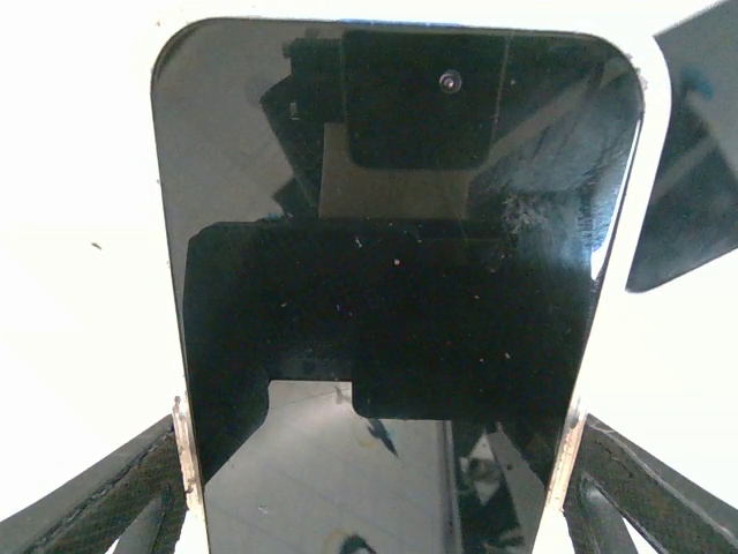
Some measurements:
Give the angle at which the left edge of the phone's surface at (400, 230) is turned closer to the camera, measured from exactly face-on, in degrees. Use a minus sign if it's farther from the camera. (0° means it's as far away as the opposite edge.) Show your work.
Normal (right, down, forward): x=-0.08, y=0.35, z=-0.93
Result: -1
